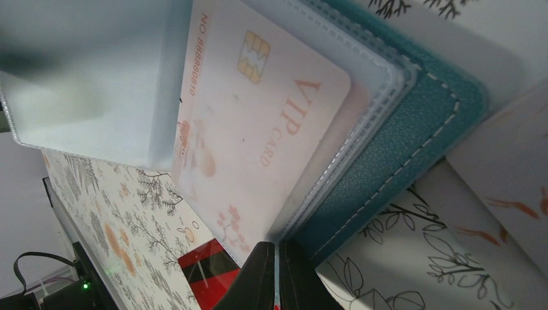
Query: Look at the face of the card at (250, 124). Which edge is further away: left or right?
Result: the left edge
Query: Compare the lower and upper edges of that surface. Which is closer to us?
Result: the upper edge
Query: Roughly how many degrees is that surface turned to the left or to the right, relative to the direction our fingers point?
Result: 37° to the left
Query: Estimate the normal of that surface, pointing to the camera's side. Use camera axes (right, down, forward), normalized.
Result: (-0.62, 0.31, -0.72)
